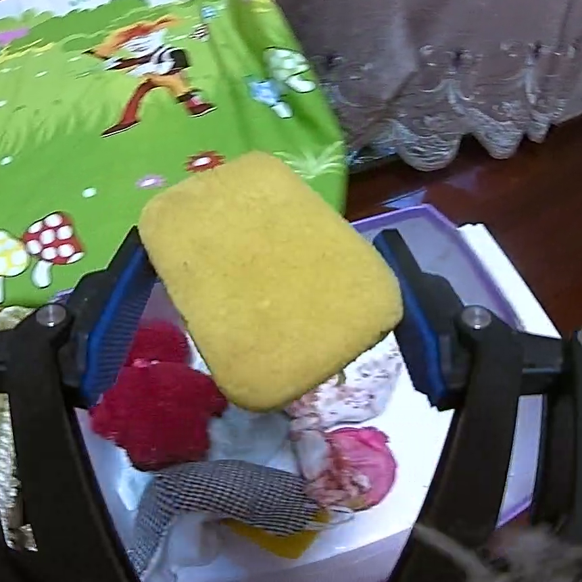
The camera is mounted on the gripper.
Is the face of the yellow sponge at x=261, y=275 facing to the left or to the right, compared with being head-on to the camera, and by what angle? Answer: 6° left.
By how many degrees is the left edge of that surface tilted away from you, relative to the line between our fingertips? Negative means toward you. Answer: 5
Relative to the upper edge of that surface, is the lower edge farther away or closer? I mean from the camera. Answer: Closer.
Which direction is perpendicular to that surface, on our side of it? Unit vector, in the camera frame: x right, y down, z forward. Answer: (-0.04, -0.42, -0.91)
